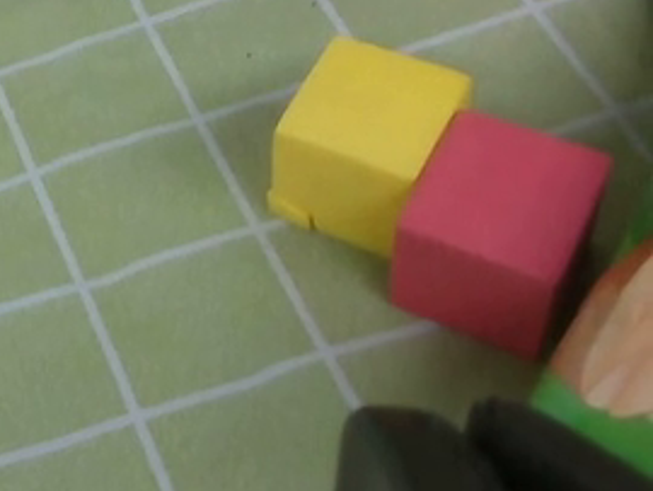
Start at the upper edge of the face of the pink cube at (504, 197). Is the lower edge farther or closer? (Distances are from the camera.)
Closer.
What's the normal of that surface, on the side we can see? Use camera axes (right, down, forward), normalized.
(0.02, -0.52, -0.85)
